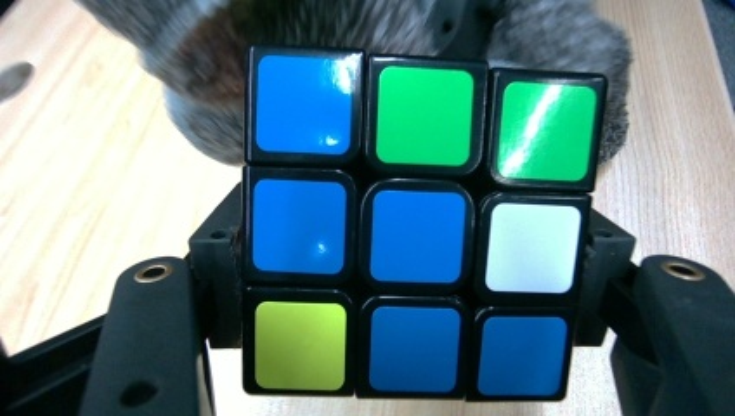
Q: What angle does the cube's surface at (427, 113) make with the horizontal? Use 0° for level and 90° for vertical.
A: 45 degrees
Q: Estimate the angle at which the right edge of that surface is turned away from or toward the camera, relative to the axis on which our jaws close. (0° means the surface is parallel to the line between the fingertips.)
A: 1 degree toward the camera
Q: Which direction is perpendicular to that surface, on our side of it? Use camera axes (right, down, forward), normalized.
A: x=-0.01, y=0.27, z=-0.96
